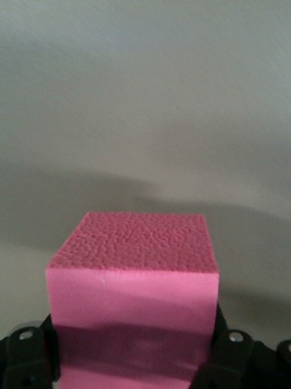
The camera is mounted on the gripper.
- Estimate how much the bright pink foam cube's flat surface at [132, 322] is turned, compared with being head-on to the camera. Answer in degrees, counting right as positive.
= -9
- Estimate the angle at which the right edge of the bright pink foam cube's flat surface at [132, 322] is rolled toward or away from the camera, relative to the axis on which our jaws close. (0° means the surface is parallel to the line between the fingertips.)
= Toward the camera by 3°
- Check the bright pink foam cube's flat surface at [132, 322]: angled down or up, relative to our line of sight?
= Down
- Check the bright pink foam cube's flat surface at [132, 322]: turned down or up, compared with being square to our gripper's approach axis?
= Down
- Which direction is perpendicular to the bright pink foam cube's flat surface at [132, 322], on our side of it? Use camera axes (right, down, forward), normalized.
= [-0.09, 0.30, -0.95]
